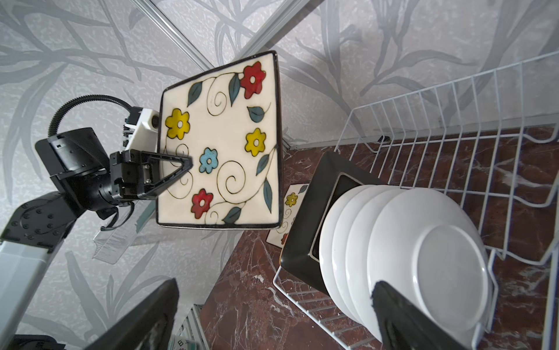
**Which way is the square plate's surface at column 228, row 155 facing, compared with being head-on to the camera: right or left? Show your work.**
Normal (right, down, forward): x=-0.37, y=-0.11, z=-0.92
Result: Left.

